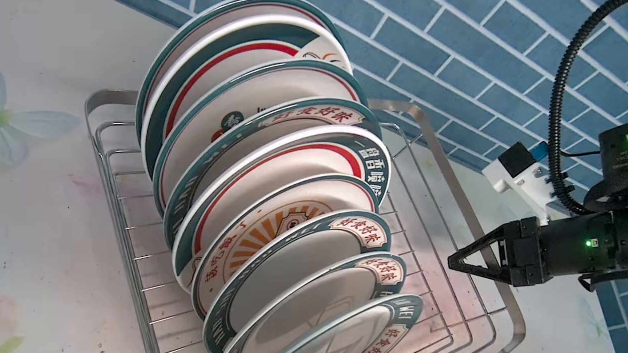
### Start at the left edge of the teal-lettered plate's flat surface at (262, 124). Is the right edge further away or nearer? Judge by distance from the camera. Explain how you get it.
Normal (right, down, forward): [0.49, 0.63, -0.61]
Result: further away

